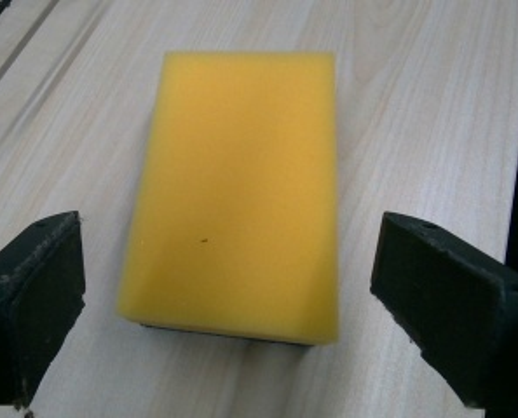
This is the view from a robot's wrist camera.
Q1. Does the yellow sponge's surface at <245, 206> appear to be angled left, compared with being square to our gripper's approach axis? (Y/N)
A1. Y

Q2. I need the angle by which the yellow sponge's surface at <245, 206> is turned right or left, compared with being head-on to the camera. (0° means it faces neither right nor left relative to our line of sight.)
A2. right by 1 degree

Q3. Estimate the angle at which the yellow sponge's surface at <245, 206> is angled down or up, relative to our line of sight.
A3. up by 22 degrees

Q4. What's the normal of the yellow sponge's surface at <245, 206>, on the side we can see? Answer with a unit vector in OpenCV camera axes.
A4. x=0.04, y=-0.37, z=-0.93

